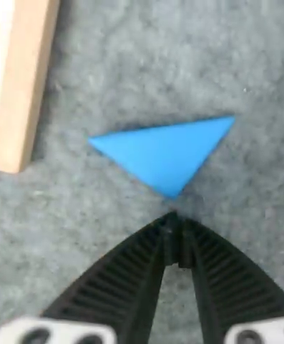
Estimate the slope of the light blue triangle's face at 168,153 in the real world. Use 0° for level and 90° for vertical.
2 degrees
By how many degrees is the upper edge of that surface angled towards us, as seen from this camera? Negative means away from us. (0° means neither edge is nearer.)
6
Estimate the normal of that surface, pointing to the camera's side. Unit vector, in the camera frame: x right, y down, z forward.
(-0.07, 0.16, -0.98)
